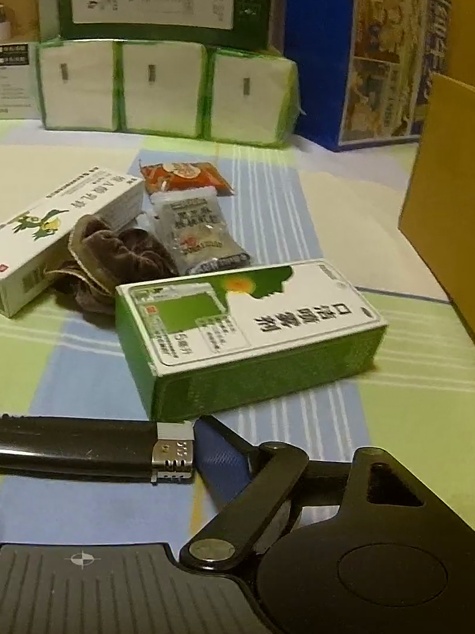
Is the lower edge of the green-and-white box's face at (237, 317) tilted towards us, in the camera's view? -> Yes.
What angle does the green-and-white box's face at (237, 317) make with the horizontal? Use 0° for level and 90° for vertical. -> 3 deg.
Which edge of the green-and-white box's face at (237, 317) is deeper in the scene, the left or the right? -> Right.
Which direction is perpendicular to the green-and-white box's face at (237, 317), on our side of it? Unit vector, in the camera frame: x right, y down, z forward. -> (0.18, -0.76, -0.62)
